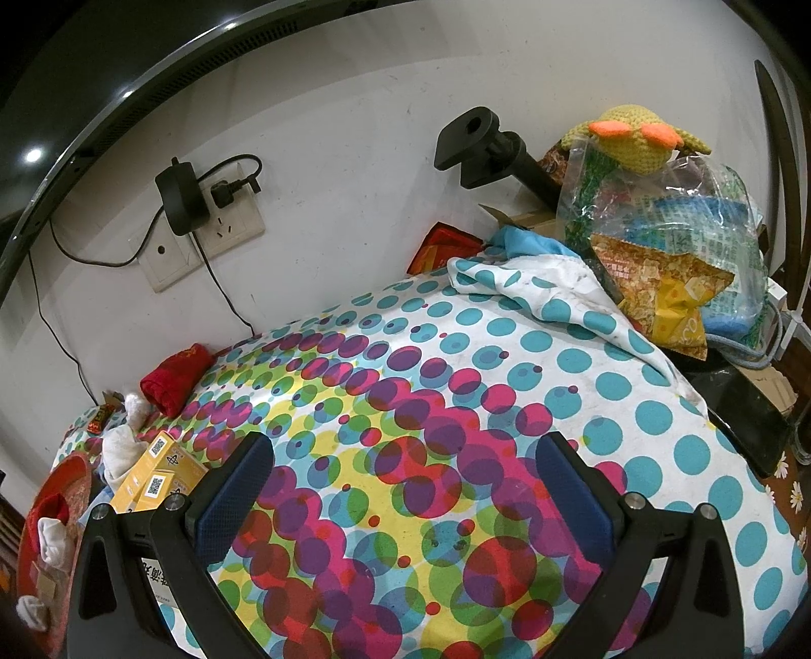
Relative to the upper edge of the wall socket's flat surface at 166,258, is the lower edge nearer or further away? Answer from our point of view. Further away
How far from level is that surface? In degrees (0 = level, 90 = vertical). 89°
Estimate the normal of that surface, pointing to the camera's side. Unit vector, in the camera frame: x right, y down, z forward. x=0.18, y=0.53, z=-0.83
